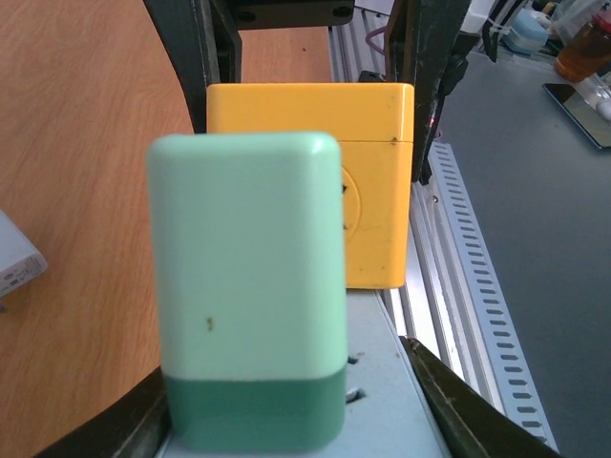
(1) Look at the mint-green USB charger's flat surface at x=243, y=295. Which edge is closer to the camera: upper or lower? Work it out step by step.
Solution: Normal (right, down, forward): (0.00, 0.11, -0.99)
Result: upper
